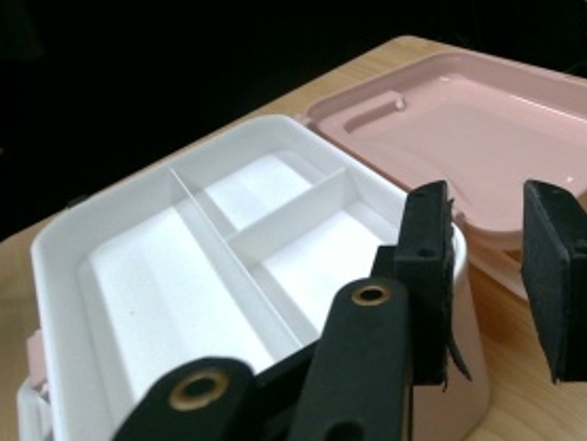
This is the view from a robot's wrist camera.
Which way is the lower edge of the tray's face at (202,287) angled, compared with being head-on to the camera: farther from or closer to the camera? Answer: Closer
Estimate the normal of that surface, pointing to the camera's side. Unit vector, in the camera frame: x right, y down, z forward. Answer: [-0.37, -0.71, -0.60]
